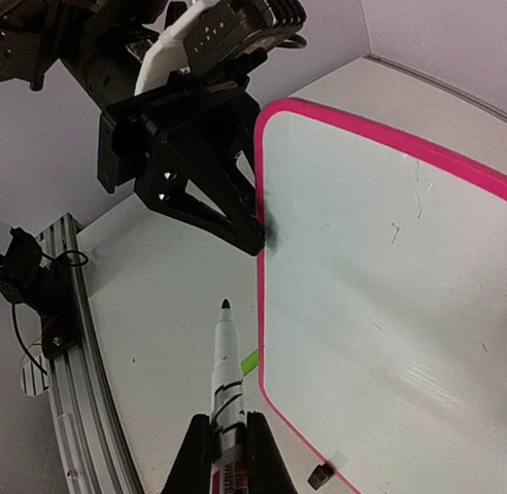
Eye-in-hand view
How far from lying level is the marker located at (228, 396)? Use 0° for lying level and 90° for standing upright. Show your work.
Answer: Ends: lower (229, 493); upper (226, 299)
Axis, upper to lower (right, down, forward): x=0.07, y=0.51, z=-0.86
Up: x=-0.30, y=-0.58, z=-0.76
Result: 20°
